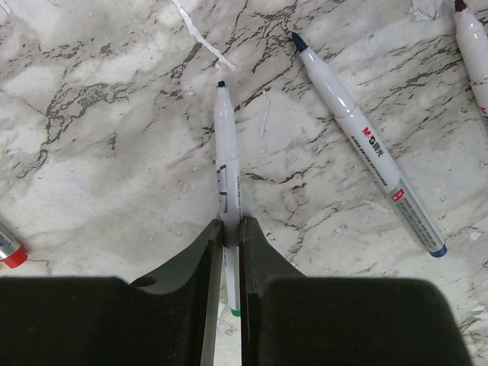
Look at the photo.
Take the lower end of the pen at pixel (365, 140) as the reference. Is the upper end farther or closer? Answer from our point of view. Closer
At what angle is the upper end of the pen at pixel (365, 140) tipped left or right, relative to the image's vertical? Left by 34 deg
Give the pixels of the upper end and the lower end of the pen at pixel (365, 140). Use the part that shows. (292, 33) and (441, 256)
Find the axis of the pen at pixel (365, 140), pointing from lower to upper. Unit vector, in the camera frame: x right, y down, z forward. (-0.64, -0.68, -0.36)
